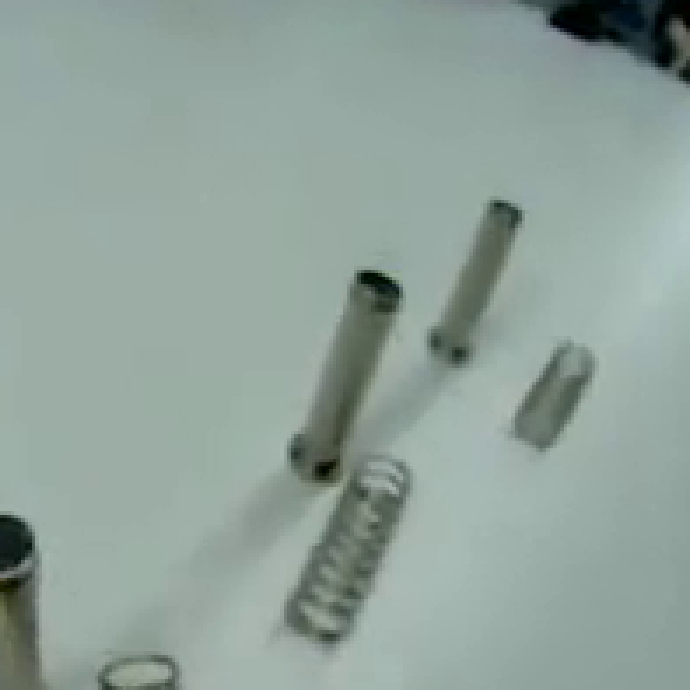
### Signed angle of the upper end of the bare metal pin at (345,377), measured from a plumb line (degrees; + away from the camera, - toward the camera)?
0

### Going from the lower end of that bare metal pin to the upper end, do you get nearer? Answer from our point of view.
Yes.

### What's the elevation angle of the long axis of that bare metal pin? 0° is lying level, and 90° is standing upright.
90 degrees.

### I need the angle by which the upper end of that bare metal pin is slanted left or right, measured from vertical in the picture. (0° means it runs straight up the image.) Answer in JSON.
{"direction": "right", "degrees": 21}

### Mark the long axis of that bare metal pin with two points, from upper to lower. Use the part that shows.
(382,275) and (306,478)

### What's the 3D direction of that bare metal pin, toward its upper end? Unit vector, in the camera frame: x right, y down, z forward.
(0.28, -0.78, -0.56)

